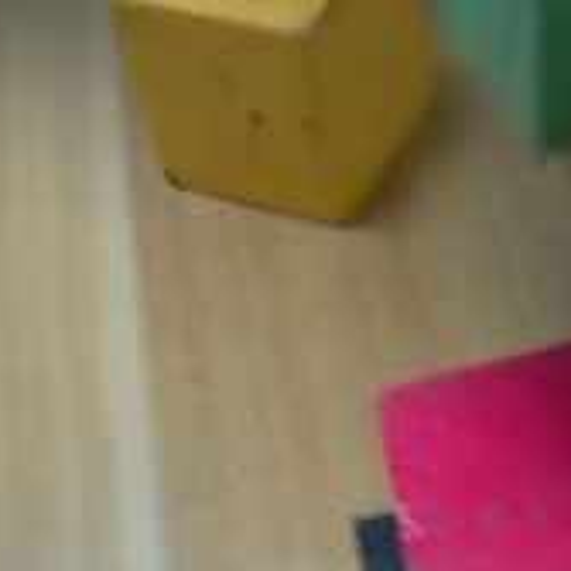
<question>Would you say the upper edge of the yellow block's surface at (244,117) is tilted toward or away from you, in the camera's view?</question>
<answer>toward</answer>
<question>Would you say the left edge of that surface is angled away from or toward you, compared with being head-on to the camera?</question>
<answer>away</answer>
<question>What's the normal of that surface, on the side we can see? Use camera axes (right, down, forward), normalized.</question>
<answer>(-0.48, 0.66, -0.58)</answer>
